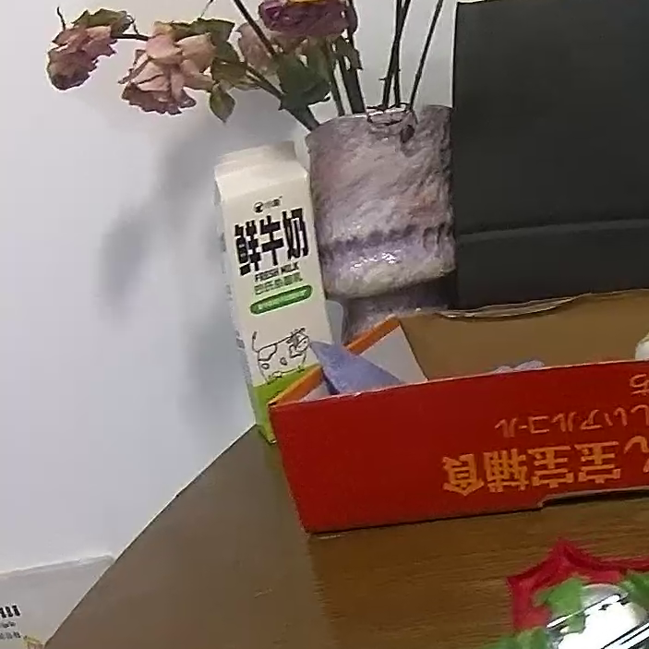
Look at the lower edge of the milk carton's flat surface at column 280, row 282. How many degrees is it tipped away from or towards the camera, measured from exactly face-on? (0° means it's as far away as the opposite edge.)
0°
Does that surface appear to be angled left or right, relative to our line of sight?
Right
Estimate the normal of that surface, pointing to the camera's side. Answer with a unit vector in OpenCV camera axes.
[0.22, 0.05, -0.97]
